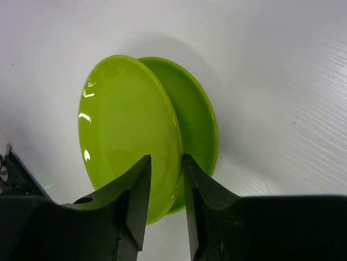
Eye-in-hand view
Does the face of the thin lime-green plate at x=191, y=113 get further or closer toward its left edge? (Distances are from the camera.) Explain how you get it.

Normal (right, down, forward): x=-0.39, y=0.02, z=-0.92
Result: Further.

